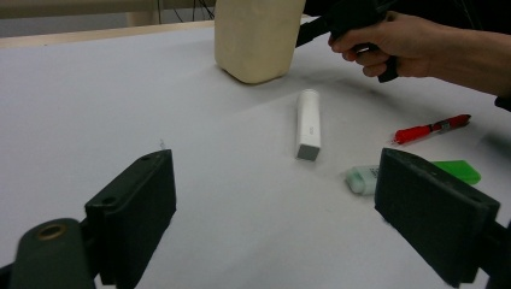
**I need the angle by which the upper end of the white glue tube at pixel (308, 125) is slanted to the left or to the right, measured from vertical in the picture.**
0 deg

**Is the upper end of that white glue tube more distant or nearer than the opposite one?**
more distant

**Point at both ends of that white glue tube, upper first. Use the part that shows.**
(308, 89) and (308, 160)

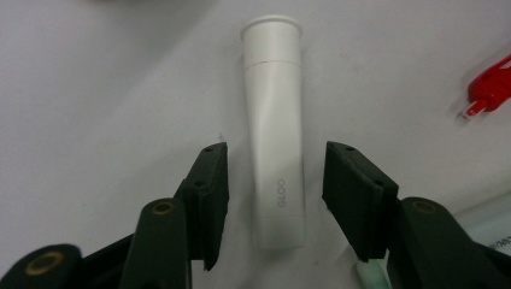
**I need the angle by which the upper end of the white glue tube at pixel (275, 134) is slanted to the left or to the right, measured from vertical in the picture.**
2 deg left

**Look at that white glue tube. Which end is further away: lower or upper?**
upper

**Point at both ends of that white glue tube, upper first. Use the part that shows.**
(270, 15) and (280, 248)

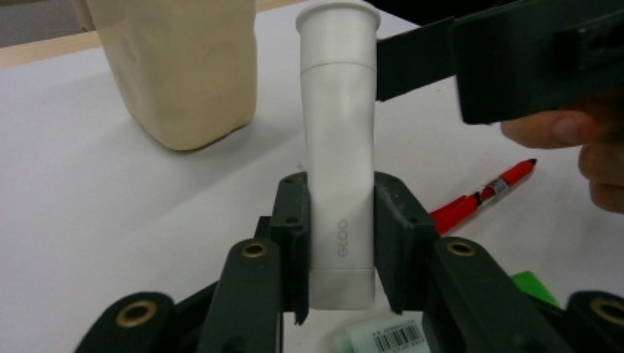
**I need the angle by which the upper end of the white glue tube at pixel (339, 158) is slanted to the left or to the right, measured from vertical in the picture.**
1 deg left

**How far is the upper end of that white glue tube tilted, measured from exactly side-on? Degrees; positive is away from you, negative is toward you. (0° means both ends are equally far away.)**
3

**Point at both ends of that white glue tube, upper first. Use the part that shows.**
(336, 0) and (342, 309)

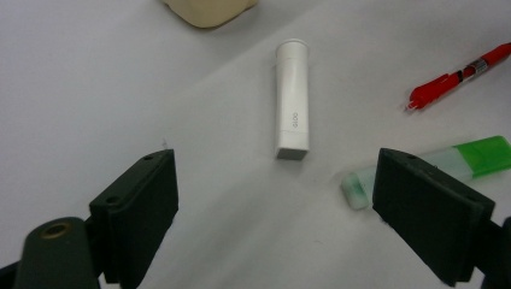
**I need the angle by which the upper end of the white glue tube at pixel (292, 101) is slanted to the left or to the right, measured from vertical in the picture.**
1 deg left

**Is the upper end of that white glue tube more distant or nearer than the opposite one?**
more distant

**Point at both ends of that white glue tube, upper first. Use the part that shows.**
(291, 40) and (293, 159)

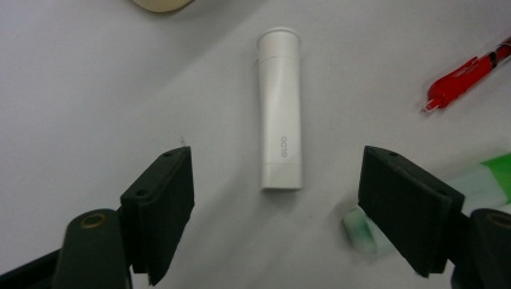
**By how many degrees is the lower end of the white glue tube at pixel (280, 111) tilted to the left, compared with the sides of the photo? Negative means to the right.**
-2

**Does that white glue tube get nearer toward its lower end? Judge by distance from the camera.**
yes

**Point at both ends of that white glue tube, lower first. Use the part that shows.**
(282, 188) and (277, 28)

